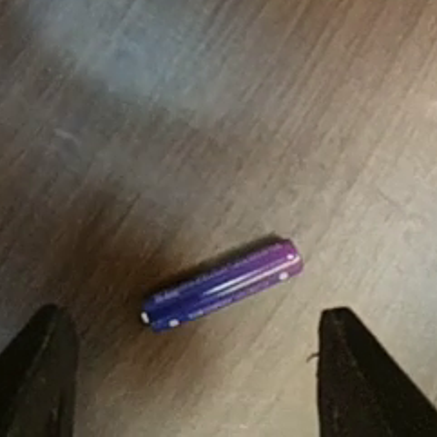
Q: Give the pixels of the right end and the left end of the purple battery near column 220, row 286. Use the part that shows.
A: column 298, row 251 and column 142, row 319
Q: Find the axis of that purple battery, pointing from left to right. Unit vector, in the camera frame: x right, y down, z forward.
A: (0.91, -0.40, 0.09)
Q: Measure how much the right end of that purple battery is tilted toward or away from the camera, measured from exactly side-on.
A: Away by 3 degrees
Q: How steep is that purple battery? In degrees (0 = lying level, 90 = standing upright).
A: 1 degree
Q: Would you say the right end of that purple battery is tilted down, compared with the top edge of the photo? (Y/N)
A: N
